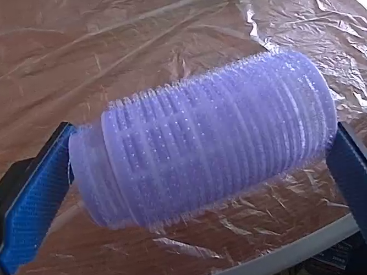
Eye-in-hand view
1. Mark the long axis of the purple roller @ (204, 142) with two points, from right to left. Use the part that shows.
(328, 86) and (77, 188)
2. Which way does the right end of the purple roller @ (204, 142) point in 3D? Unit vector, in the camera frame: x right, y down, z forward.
x=0.92, y=-0.37, z=0.12
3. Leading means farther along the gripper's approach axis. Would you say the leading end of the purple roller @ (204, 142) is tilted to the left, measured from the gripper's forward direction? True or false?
false
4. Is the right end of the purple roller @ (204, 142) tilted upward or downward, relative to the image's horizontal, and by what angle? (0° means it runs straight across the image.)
up by 22°
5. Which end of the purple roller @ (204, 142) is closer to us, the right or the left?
left
